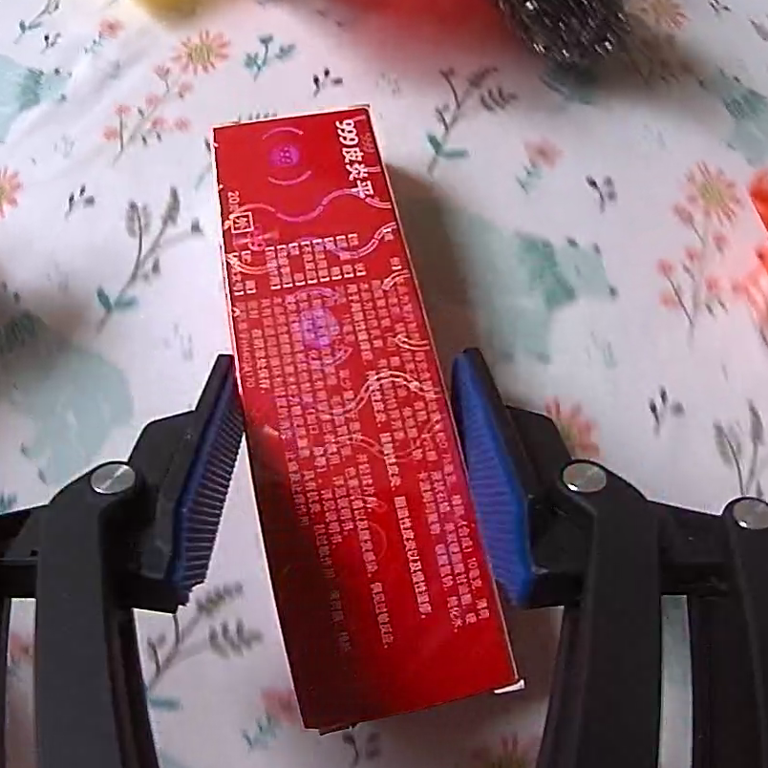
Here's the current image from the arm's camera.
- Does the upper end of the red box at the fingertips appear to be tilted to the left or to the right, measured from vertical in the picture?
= To the left.
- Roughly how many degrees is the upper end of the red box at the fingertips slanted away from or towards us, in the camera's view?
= 17° away from us.
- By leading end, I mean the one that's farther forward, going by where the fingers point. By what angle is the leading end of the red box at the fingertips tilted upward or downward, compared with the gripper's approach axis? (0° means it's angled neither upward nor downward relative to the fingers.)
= 42° upward.
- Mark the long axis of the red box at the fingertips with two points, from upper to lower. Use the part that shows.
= (294,112) and (416,714)
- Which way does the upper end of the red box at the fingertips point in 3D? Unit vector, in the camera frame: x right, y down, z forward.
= (-0.21, -0.94, 0.26)
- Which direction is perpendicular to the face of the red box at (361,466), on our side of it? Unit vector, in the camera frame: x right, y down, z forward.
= (0.06, -0.29, -0.95)
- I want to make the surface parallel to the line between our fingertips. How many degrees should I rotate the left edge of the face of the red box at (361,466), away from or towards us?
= 0°.
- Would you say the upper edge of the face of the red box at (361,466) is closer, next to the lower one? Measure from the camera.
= No.
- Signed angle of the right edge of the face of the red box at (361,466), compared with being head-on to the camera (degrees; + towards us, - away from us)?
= -2
